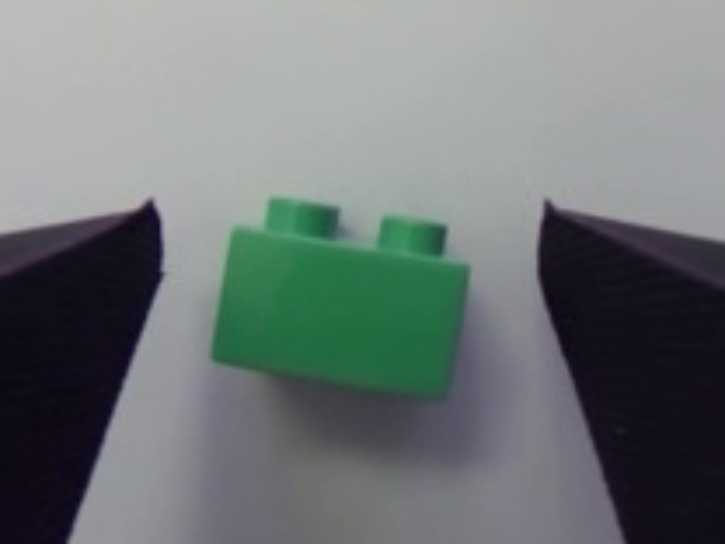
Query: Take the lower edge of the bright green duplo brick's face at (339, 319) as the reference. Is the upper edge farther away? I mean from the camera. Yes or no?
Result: No
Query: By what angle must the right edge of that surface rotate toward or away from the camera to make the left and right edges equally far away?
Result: Turn it 3 degrees away from the camera
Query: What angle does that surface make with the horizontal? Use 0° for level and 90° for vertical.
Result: 1 degree
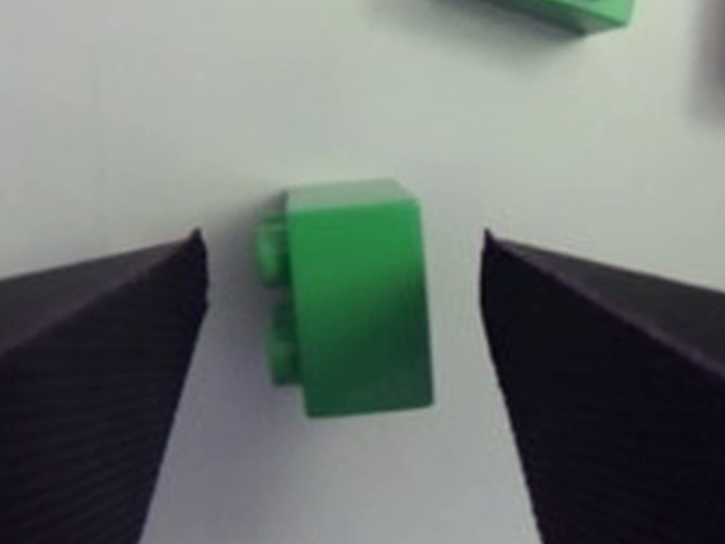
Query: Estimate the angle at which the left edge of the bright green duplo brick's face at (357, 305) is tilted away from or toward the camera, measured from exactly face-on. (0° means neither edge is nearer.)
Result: 7 degrees toward the camera
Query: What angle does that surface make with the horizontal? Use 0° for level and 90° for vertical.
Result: 3 degrees
